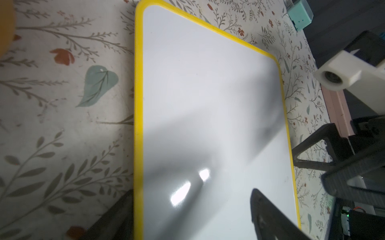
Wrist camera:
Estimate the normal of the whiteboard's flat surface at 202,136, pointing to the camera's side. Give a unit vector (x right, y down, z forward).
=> x=0.49, y=-0.11, z=-0.86
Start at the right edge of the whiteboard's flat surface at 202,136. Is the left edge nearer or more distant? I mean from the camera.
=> Nearer.
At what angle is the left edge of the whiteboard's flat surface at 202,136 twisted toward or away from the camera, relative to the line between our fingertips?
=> Toward by 29°.
